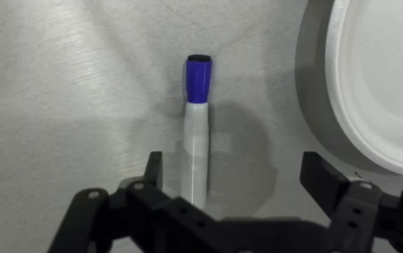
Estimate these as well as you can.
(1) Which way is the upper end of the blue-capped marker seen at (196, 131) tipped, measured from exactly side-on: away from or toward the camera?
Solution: Toward
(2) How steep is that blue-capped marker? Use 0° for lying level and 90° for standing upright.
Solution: 2°
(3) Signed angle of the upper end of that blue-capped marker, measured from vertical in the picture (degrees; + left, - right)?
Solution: -2
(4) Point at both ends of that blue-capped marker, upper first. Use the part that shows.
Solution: (198, 54) and (194, 208)
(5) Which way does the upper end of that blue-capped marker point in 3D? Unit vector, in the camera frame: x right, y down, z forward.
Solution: (0.03, -0.90, -0.43)
